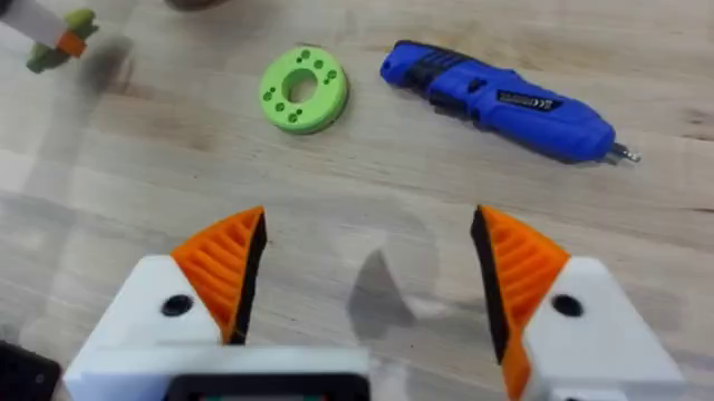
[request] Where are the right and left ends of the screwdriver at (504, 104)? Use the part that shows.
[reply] (639, 161) and (385, 55)
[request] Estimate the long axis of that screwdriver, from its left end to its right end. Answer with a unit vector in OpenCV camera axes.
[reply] x=0.82, y=0.47, z=-0.33
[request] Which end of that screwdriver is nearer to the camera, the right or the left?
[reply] right
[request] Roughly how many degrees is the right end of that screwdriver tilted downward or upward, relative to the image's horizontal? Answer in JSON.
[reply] {"direction": "down", "degrees": 23}
